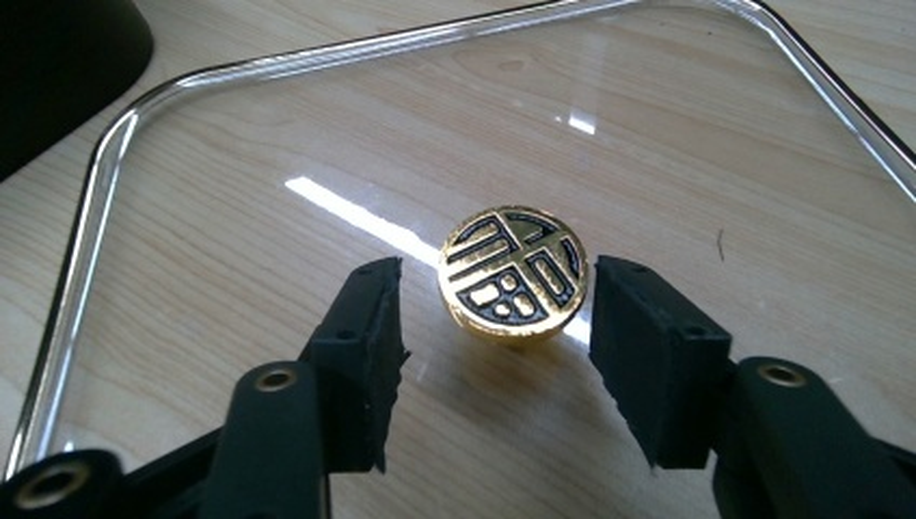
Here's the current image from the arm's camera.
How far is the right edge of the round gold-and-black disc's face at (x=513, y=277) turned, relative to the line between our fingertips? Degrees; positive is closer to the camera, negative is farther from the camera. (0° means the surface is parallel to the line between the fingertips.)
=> 5
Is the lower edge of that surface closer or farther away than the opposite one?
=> closer
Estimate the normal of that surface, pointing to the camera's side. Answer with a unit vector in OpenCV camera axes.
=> [-0.08, -0.46, -0.88]
